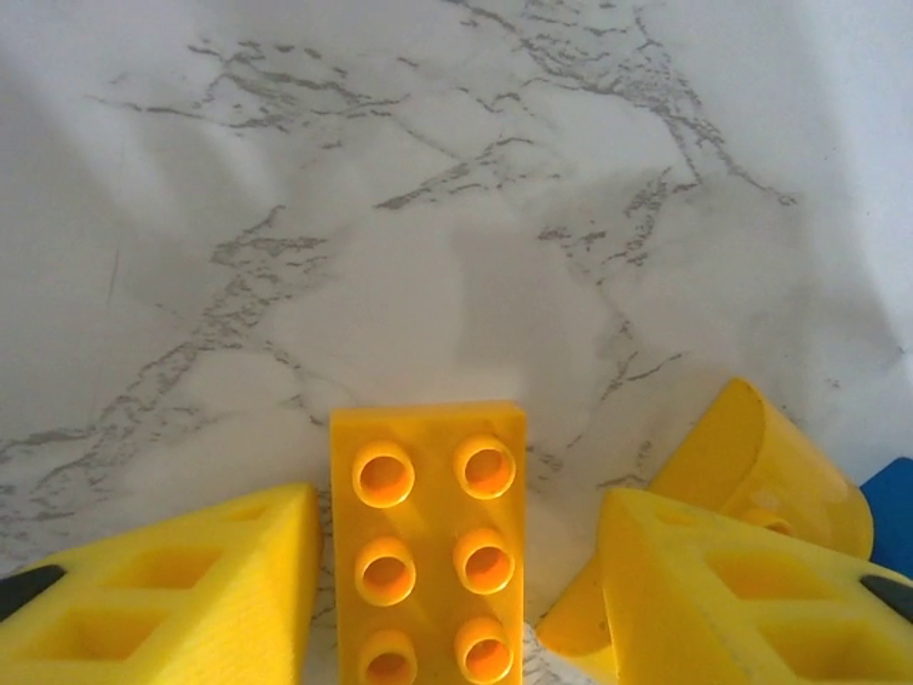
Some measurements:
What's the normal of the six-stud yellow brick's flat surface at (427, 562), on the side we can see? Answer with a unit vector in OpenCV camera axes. x=0.14, y=0.10, z=-0.98
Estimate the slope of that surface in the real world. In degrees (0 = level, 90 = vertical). 4°.
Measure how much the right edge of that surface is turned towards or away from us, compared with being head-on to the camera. Away from us by 6°.
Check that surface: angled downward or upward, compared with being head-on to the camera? Downward.
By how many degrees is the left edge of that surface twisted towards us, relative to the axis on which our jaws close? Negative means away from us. 9
